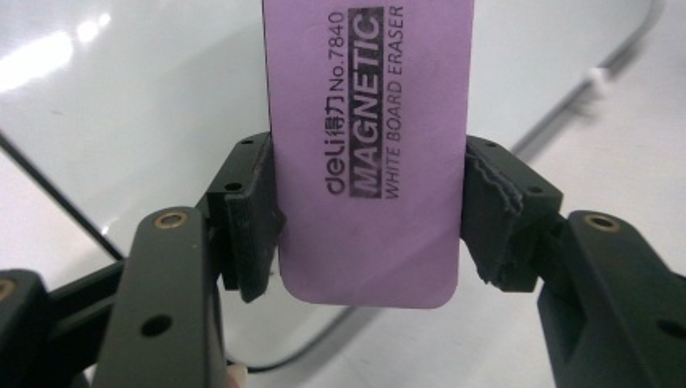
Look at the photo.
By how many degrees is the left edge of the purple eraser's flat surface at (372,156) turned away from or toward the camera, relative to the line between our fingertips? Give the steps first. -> Normal (right, down, forward): x=-0.10, y=0.23, z=-0.97
Line between the fingertips: x=1.00, y=0.00, z=0.00
Result: 6 deg away
